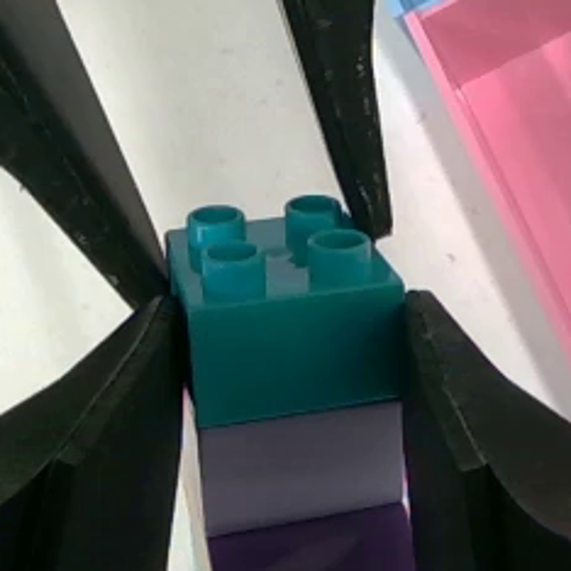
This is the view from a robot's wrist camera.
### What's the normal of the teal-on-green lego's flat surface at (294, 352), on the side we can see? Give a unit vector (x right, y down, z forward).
x=0.19, y=0.43, z=-0.88

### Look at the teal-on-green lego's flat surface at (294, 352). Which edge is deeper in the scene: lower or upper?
lower

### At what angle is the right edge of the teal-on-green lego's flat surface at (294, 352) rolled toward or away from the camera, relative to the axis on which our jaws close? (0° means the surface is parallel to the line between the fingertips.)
away by 13°

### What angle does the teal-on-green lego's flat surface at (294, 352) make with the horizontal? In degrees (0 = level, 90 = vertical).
46°

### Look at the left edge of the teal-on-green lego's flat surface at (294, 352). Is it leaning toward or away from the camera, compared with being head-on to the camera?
toward

